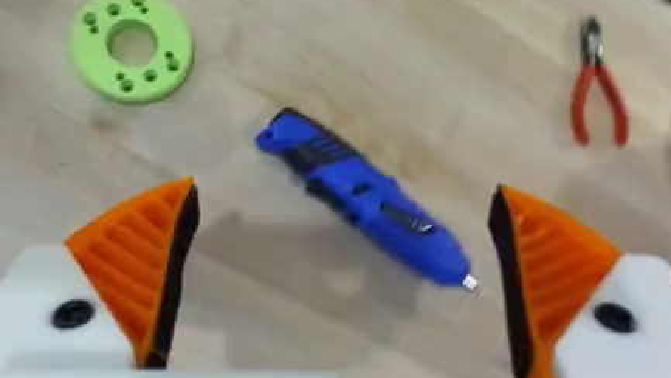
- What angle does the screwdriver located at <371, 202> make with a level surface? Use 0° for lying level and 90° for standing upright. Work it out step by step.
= Ends: right <476, 290>; left <271, 119>
Axis, left to right (right, down, forward): x=0.76, y=0.64, z=0.10
Up: x=0.26, y=-0.07, z=-0.96
Result: 3 degrees
